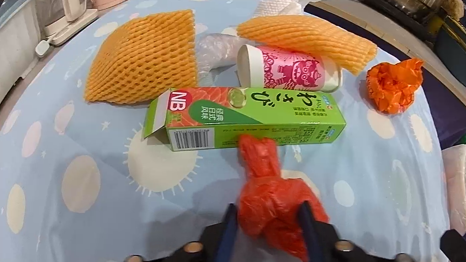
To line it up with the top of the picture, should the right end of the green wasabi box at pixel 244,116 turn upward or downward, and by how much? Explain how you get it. Ends: right 345,119; left 143,119
Result: 0 degrees
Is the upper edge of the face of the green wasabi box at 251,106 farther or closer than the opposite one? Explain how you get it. Normal (right, down, forward): [0.08, -0.54, -0.83]
Result: farther
